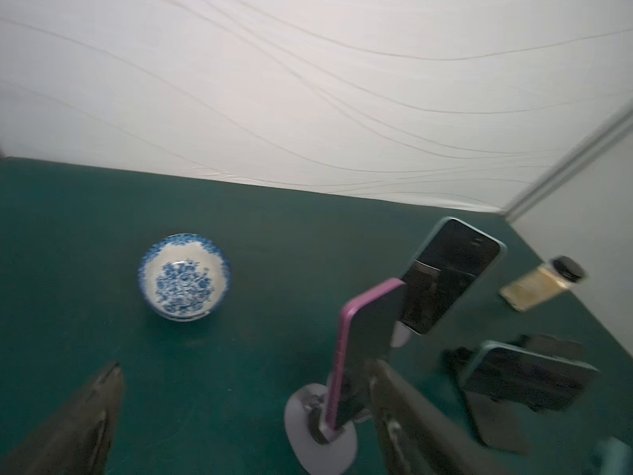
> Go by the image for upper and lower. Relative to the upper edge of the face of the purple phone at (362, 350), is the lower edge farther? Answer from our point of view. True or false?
true
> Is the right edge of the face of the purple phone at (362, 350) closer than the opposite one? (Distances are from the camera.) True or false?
false
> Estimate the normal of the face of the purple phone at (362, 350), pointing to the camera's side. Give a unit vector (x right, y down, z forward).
[0.68, 0.37, -0.63]
